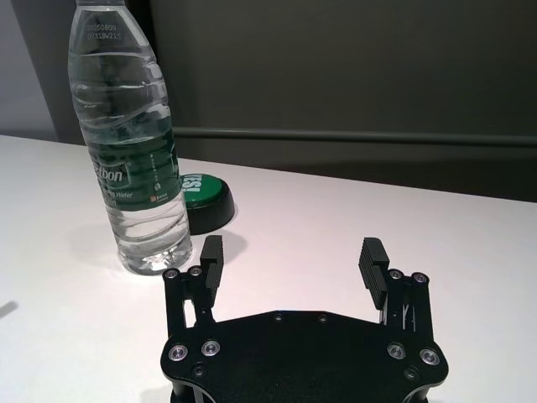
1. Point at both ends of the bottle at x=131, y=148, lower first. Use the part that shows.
x=161, y=272 and x=96, y=0
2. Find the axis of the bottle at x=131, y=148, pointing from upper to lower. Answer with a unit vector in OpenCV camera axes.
[0.03, 0.88, 0.48]
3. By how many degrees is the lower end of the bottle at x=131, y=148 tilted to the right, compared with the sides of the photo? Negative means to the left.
13
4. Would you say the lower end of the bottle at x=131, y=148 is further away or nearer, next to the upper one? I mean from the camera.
Further away.
